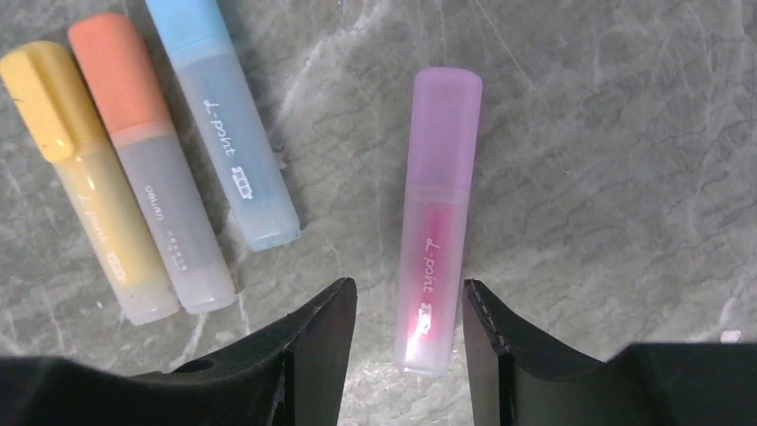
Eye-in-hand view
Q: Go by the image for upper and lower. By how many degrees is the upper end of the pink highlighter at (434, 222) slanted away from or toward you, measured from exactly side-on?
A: 14° toward me.
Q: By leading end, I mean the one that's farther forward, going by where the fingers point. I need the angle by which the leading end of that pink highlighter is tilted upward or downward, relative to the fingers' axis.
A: 54° upward.
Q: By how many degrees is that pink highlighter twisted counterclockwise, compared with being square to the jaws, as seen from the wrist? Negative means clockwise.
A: -5
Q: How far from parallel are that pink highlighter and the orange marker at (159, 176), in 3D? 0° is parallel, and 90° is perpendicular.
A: 20°.
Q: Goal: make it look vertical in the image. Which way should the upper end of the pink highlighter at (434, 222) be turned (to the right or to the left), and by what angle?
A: Turn it 5° to the left.
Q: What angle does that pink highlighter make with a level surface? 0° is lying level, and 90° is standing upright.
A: 1°.
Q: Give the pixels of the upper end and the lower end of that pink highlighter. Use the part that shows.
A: (446, 67) and (422, 374)
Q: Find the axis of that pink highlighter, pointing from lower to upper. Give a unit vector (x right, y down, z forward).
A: (0.05, -0.98, -0.20)
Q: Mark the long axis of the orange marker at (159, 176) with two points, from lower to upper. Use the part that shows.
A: (214, 310) and (93, 14)
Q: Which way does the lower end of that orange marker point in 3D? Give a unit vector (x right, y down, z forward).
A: (0.29, 0.95, 0.13)
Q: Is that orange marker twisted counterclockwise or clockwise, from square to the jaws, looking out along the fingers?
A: Counterclockwise.
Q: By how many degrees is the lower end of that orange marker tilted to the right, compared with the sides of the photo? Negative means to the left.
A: 22
